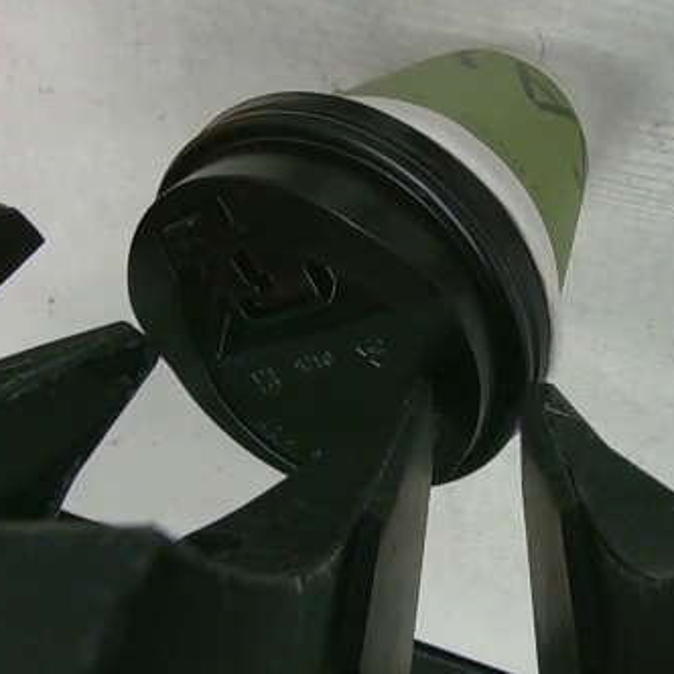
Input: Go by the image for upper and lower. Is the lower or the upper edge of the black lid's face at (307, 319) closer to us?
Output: upper
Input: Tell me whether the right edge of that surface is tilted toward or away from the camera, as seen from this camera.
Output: toward
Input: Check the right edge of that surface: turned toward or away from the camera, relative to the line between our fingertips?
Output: toward
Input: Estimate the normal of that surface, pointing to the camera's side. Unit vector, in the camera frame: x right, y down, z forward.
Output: [-0.46, 0.58, -0.67]
